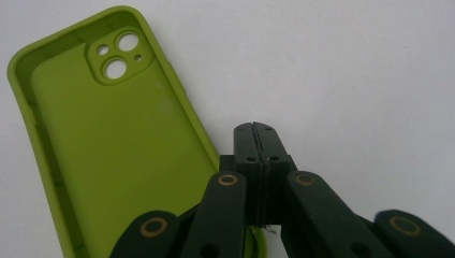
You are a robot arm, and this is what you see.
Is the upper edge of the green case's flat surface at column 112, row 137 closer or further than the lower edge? further
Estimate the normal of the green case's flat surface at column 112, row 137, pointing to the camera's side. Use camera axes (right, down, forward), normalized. [-0.02, -0.27, -0.96]
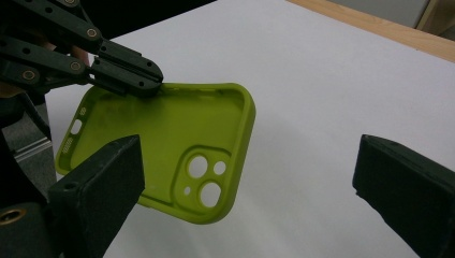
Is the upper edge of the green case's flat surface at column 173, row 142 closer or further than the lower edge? further
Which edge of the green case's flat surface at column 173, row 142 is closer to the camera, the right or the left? right
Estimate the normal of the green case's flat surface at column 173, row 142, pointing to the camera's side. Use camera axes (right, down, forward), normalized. [-0.42, -0.31, -0.85]
